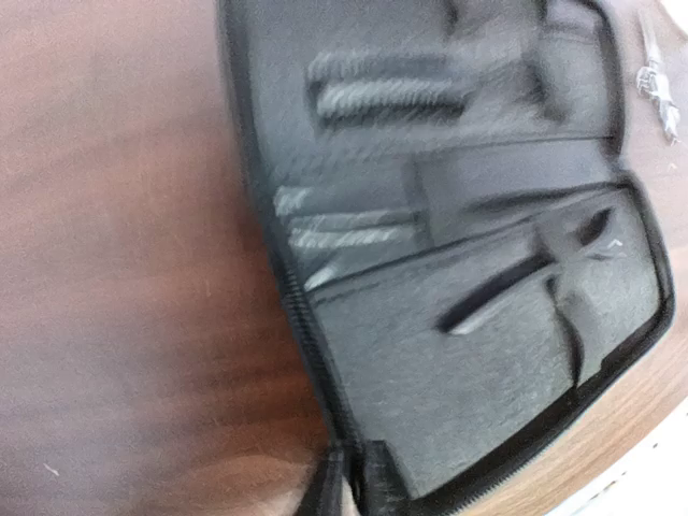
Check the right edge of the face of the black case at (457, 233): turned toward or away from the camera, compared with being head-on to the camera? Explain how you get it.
Normal (right, down, forward): x=0.20, y=-0.07, z=-0.98
Result: away

